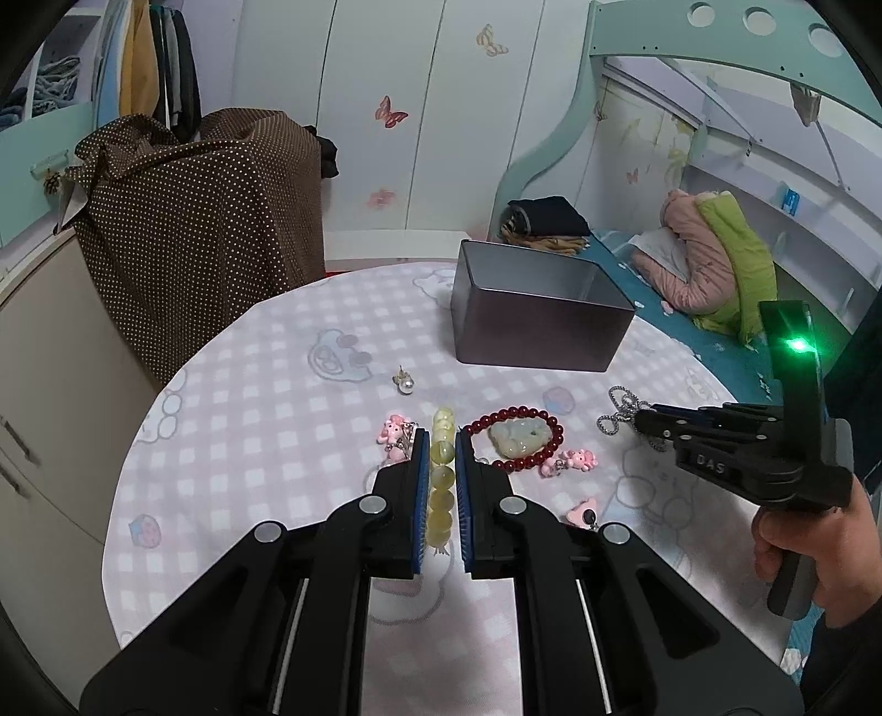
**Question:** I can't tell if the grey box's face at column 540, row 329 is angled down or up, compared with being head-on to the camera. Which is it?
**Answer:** Down

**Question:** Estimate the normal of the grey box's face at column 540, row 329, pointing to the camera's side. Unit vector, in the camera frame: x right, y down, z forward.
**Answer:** (0.03, 0.66, -0.75)

